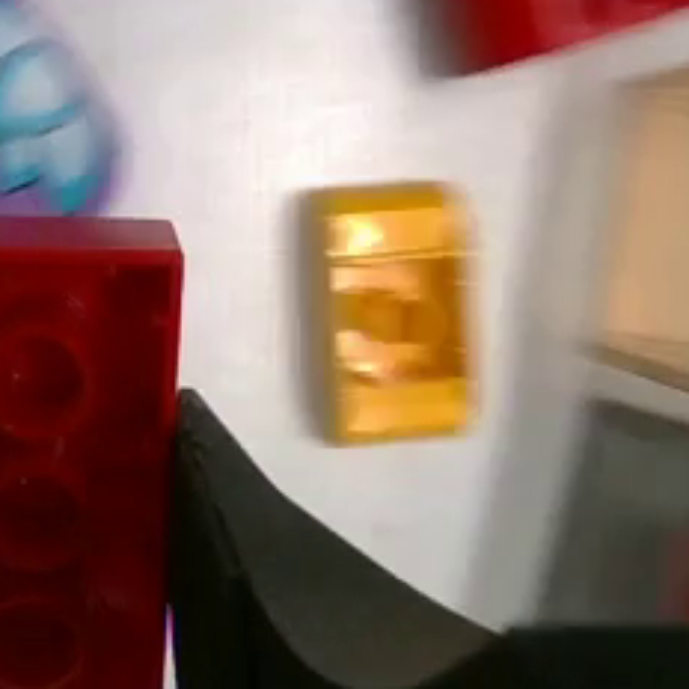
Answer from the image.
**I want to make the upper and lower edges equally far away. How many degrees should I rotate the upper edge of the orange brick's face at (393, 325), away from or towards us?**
Turn it 5 degrees away from us.

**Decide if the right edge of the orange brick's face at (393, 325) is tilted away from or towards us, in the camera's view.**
Away.

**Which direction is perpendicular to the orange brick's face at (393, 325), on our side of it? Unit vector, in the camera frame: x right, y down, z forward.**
x=0.29, y=0.10, z=-0.95

